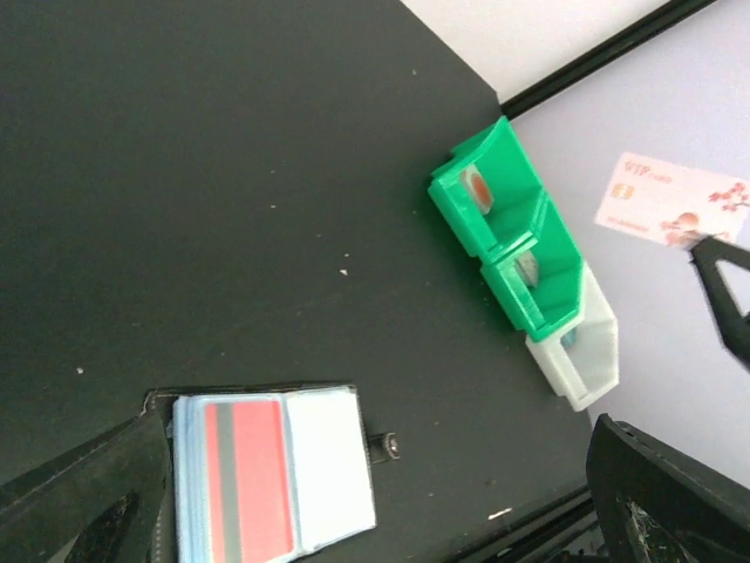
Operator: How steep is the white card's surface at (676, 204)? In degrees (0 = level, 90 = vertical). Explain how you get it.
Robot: Normal (right, down, forward): [-0.40, -0.02, -0.91]
Up: [0.72, -0.32, -0.61]
Result: 74 degrees
